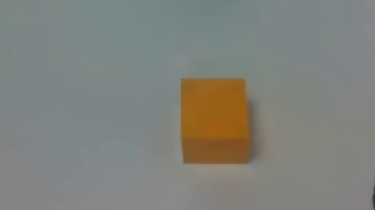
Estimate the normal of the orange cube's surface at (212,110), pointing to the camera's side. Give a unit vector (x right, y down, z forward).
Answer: x=-0.03, y=-0.46, z=-0.89
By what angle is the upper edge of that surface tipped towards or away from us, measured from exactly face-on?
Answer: 27 degrees away from us.
